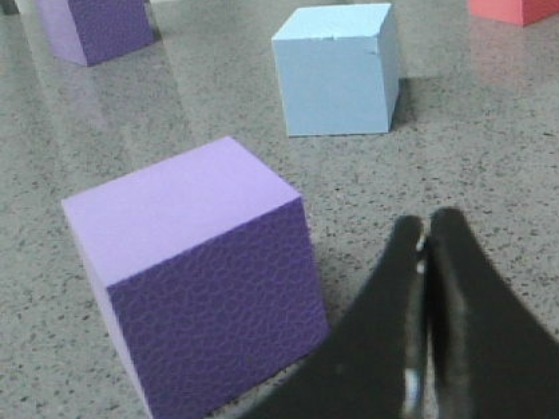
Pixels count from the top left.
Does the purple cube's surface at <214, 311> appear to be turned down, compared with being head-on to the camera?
Yes

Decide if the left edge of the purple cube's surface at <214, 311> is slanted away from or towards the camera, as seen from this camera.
Towards the camera

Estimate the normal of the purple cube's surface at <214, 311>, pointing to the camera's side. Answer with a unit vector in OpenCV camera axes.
x=0.44, y=0.38, z=-0.81

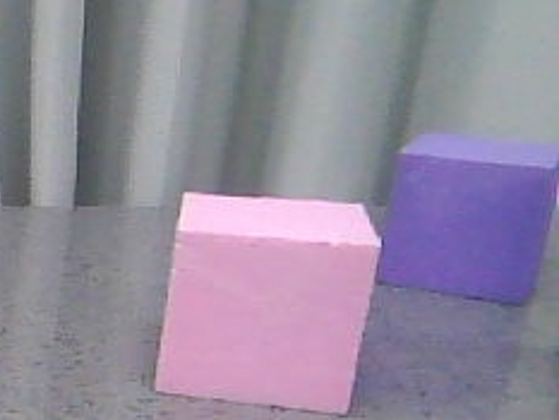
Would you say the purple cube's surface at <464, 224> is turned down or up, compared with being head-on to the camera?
Down

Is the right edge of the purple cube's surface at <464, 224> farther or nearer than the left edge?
Nearer

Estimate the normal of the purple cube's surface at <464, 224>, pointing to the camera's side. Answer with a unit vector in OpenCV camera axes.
x=-0.27, y=0.19, z=-0.95

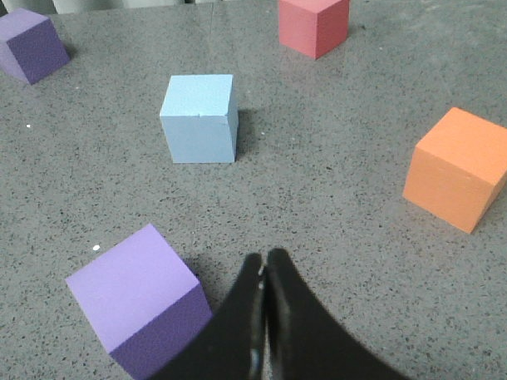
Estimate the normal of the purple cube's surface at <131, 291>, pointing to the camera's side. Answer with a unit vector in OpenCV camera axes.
x=-0.08, y=-0.62, z=-0.78

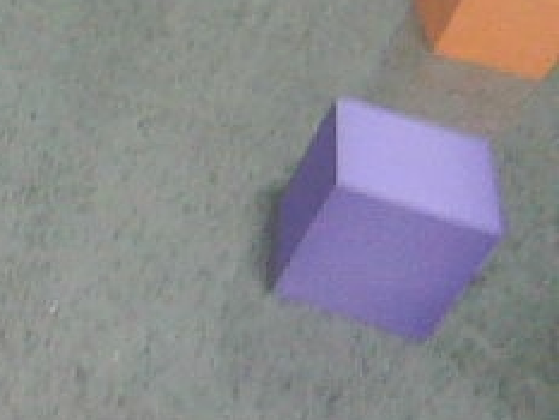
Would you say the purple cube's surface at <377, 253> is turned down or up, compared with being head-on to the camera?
Down

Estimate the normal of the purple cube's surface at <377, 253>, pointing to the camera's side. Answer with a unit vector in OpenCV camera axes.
x=-0.05, y=0.60, z=-0.80

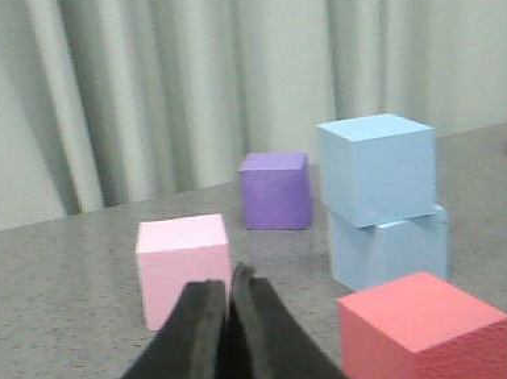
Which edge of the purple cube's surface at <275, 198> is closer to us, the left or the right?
The right edge

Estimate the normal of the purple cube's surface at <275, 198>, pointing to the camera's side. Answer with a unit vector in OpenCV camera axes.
x=-0.21, y=0.34, z=-0.92

